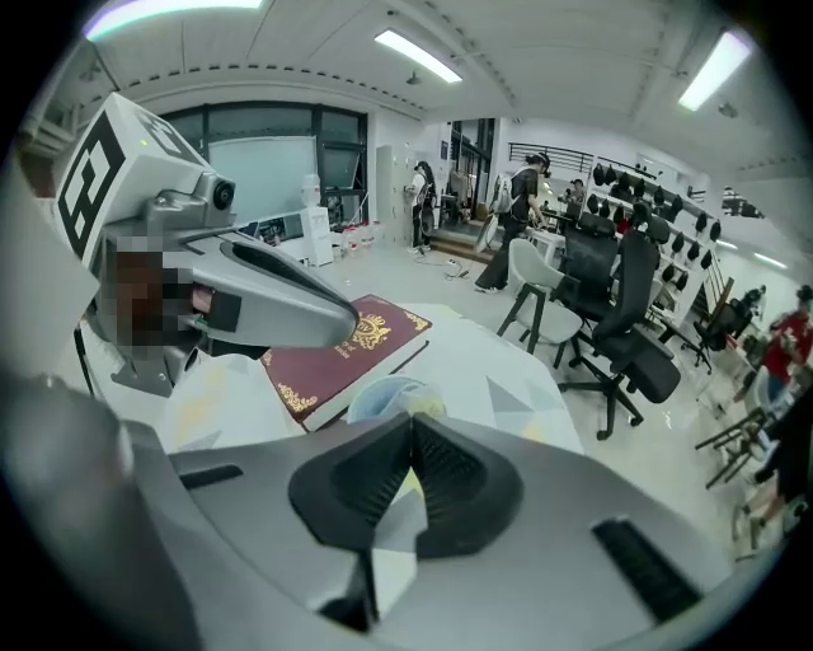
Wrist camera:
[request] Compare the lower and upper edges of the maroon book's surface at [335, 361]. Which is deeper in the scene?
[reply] the upper edge
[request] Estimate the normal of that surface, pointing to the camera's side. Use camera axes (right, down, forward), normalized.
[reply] (0.00, -0.81, -0.59)
